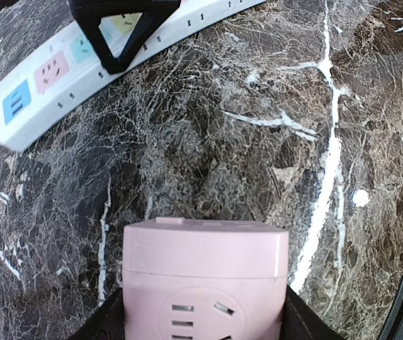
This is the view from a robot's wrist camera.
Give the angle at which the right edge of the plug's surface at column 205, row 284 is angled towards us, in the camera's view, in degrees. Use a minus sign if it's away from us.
2

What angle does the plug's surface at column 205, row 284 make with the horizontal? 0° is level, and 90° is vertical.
5 degrees

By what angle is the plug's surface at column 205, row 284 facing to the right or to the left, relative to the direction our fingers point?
left by 3 degrees

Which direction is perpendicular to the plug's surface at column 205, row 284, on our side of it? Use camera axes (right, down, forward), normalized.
[-0.04, -0.15, -0.99]

